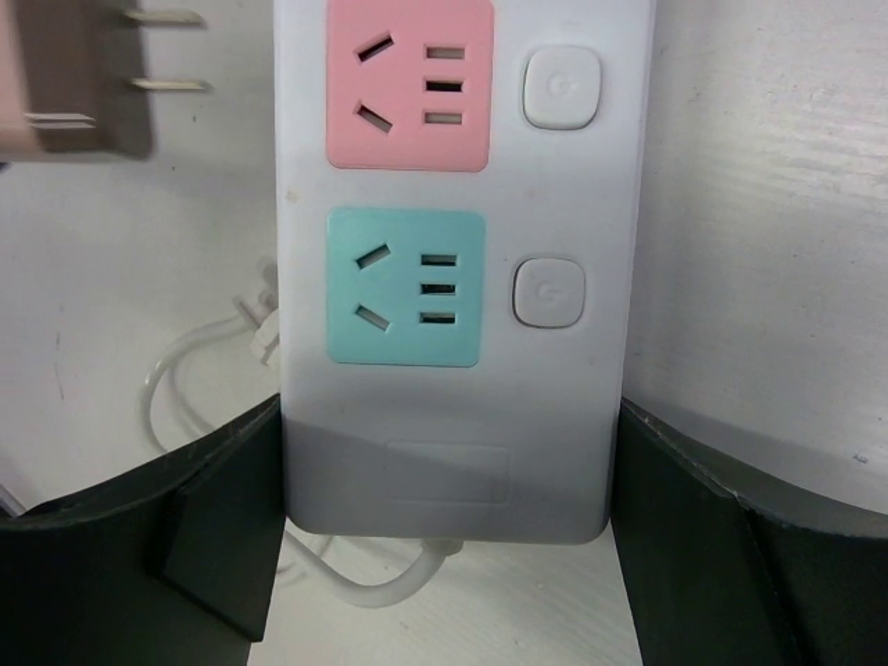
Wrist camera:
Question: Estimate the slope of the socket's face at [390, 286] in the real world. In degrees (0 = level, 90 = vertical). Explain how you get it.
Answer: Normal (right, down, forward): x=-0.04, y=0.14, z=-0.99
Up: x=-0.53, y=0.14, z=-0.83
Result: 30 degrees

